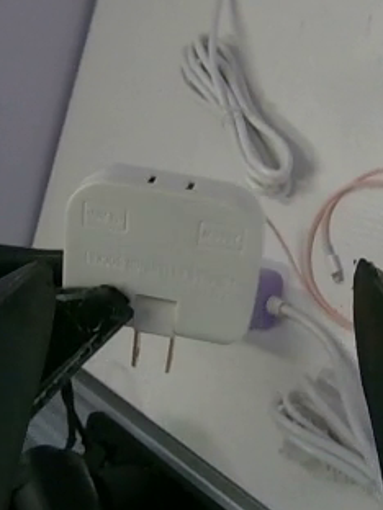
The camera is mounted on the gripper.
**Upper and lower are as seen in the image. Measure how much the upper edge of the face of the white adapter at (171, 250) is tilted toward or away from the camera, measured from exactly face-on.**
toward by 28 degrees

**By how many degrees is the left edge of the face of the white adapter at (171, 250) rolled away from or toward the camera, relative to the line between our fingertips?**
away by 6 degrees

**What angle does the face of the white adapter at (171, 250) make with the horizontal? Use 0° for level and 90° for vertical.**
45 degrees

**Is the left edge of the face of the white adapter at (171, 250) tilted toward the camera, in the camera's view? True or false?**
false

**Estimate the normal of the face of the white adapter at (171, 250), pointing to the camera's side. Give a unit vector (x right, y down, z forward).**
[-0.17, 0.47, -0.87]

